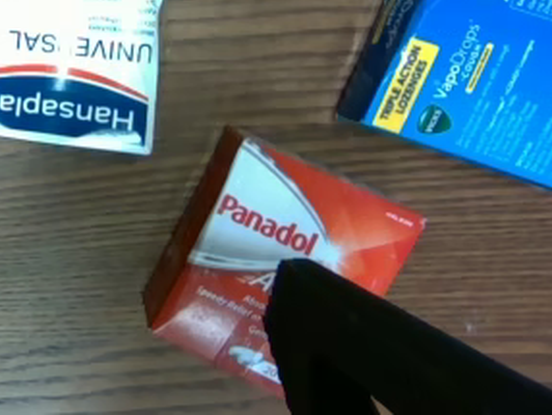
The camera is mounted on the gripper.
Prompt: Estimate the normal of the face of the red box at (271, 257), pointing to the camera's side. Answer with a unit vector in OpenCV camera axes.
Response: [0.26, 0.20, -0.94]

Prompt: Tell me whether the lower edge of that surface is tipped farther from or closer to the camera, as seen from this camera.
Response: farther

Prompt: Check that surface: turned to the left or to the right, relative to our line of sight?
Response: right

